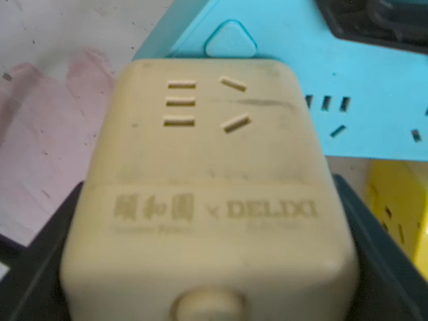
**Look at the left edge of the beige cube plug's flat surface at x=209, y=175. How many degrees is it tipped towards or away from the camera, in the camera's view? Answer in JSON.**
{"direction": "towards", "degrees": 2}

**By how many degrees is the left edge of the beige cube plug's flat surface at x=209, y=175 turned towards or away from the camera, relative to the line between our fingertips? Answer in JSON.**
{"direction": "towards", "degrees": 1}

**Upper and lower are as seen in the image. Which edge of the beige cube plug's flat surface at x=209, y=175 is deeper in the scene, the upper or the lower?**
the upper edge

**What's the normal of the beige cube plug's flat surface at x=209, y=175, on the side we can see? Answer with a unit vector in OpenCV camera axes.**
(0.03, -0.63, -0.78)

